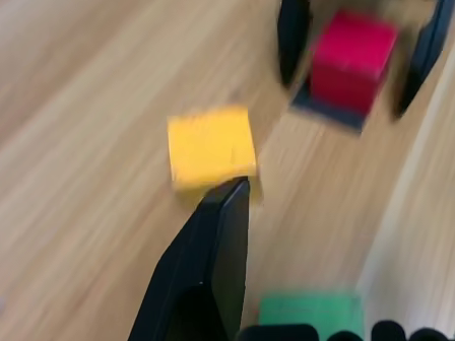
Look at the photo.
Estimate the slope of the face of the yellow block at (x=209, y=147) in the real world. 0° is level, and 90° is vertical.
3 deg
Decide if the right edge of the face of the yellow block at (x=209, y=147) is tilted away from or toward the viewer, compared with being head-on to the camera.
toward
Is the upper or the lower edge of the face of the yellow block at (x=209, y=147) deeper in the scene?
upper
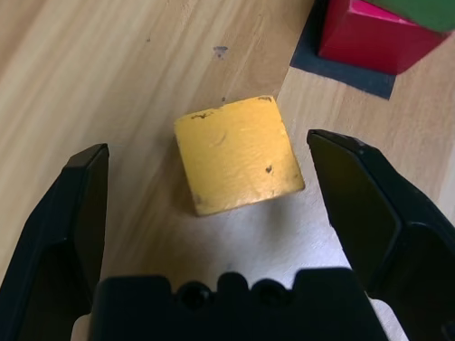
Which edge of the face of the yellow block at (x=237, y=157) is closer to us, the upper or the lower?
lower
